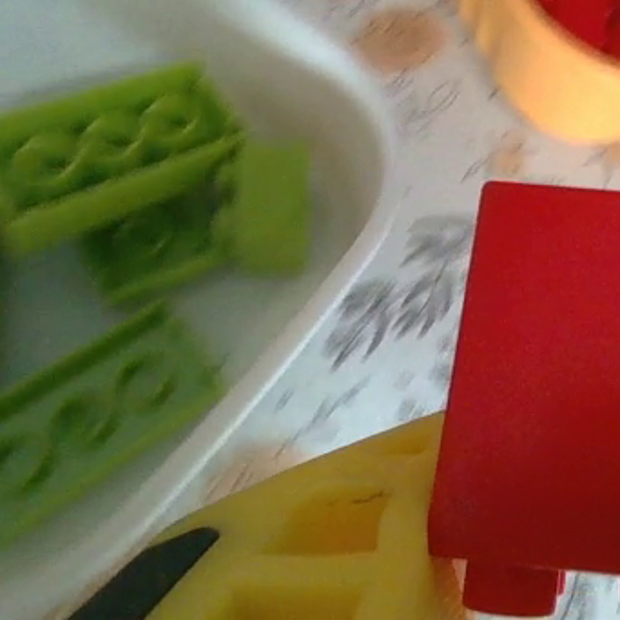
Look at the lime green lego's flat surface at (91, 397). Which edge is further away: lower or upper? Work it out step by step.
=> Normal (right, down, forward): x=0.04, y=-0.26, z=-0.96
Result: Upper.
